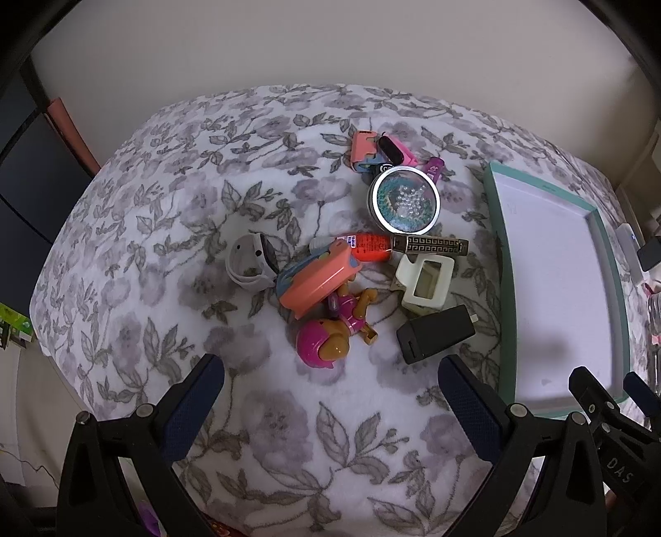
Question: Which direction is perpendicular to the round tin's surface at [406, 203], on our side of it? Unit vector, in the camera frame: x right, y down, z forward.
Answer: [0.02, -0.04, -1.00]

